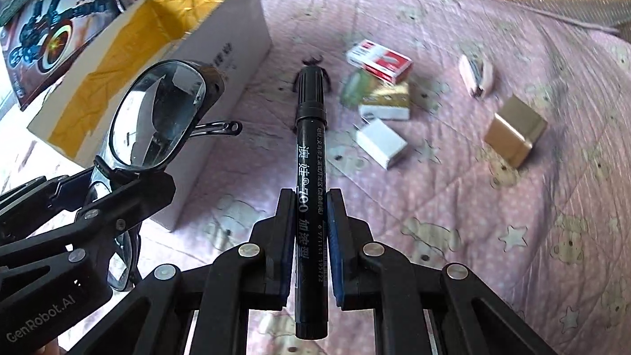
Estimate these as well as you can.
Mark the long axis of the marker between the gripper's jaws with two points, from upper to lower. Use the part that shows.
column 311, row 65 and column 311, row 339
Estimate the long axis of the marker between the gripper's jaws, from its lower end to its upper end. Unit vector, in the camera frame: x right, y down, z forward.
(-0.01, -0.95, 0.31)
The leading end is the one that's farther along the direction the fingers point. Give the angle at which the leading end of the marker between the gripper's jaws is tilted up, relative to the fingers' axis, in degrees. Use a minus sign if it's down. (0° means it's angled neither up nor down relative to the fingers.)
46
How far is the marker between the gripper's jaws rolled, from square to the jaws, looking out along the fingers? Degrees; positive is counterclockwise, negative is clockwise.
0
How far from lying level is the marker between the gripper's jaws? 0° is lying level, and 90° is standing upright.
9 degrees
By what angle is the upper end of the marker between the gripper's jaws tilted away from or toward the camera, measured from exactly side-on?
Away from the camera by 17 degrees
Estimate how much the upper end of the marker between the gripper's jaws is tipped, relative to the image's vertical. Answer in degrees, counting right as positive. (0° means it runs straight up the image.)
0
